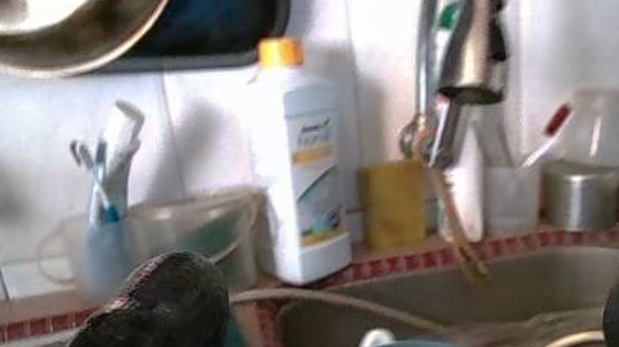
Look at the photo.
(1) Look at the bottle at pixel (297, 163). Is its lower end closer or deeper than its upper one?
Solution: deeper
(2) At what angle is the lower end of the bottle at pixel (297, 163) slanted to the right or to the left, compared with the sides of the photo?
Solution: right by 7 degrees
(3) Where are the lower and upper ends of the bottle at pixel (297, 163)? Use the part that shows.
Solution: (310, 283) and (282, 37)
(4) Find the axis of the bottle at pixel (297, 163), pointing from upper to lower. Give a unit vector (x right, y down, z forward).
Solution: [0.10, 0.98, 0.18]
